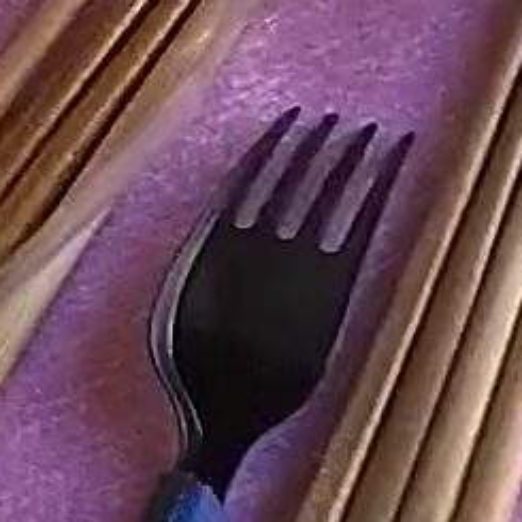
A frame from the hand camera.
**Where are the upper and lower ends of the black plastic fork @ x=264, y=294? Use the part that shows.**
x=343, y=105 and x=187, y=484

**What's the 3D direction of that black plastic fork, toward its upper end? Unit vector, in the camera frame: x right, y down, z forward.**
(0.37, -0.87, 0.33)

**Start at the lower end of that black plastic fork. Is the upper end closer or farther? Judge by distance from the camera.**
Farther

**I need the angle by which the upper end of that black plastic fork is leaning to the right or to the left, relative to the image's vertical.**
To the right by 22 deg

